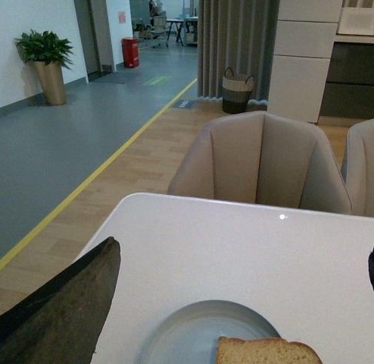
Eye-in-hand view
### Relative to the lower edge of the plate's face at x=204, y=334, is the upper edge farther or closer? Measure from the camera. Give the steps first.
Normal (right, down, forward): x=-0.06, y=-0.88, z=-0.47
Result: farther

